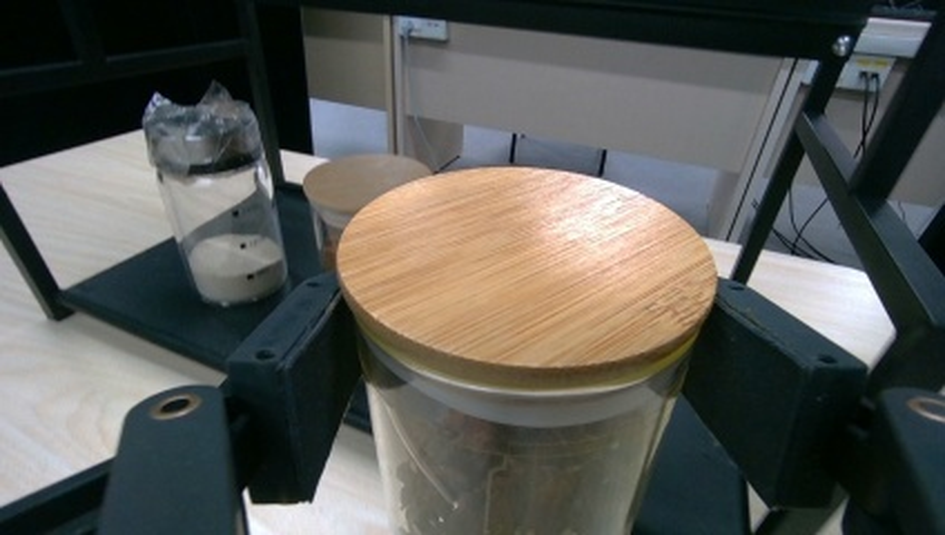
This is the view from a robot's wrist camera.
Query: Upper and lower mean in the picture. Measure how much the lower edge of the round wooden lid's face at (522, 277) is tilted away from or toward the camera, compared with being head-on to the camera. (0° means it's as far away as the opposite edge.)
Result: toward the camera by 51°
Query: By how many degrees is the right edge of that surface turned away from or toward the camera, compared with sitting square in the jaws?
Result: 0°
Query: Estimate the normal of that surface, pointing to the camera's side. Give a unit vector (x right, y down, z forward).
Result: x=0.02, y=-0.79, z=-0.61
